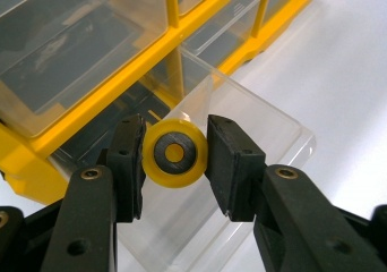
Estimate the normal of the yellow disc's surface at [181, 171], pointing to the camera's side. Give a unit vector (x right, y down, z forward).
x=0.08, y=-0.04, z=-1.00
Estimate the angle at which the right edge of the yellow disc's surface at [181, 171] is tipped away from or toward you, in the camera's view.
2 degrees away
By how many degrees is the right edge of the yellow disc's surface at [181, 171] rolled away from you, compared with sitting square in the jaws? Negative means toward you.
-4
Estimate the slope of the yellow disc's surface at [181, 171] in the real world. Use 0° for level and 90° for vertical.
25 degrees
